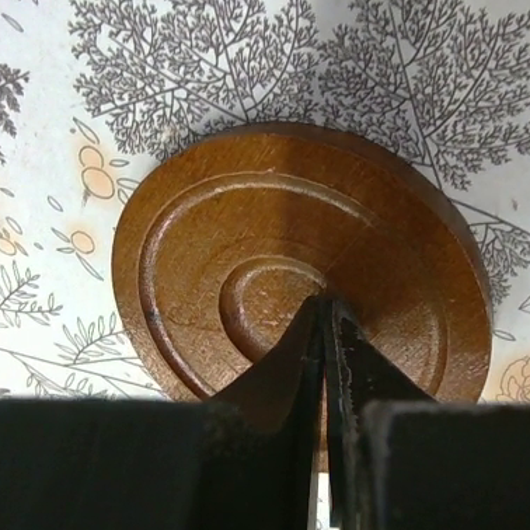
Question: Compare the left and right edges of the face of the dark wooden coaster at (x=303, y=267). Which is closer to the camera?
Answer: The right edge.

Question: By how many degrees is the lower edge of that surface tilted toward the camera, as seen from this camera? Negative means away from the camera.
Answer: -31

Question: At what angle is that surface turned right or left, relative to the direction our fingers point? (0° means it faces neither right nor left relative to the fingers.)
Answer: Left by 17°.

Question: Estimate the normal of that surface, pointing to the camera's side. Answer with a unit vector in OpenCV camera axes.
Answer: [-0.38, 0.48, -0.79]

